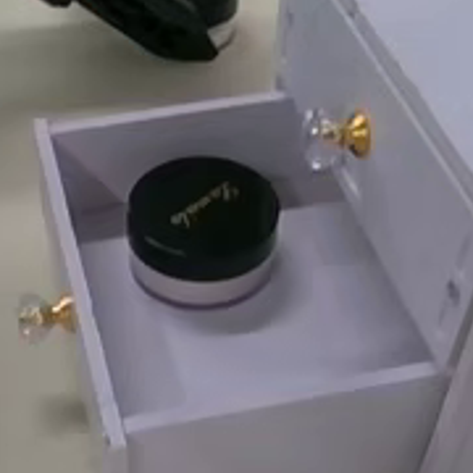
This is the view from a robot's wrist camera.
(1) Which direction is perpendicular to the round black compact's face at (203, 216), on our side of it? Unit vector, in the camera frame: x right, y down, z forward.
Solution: (0.05, -0.67, -0.74)
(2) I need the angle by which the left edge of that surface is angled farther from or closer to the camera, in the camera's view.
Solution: closer to the camera by 2 degrees
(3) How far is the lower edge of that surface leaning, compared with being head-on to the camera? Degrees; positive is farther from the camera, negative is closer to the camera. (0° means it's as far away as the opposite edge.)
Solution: -43
